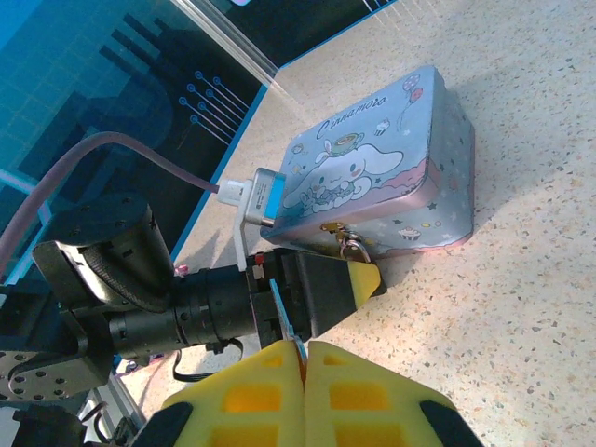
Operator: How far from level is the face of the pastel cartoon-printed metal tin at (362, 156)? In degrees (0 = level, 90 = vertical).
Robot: 0 deg
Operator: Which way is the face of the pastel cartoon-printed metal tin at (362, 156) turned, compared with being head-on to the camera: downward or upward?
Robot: up
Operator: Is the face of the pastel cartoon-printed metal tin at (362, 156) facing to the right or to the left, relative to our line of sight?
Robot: left
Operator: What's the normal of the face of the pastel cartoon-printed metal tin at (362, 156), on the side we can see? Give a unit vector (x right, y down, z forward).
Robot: (-0.70, -0.49, -0.52)
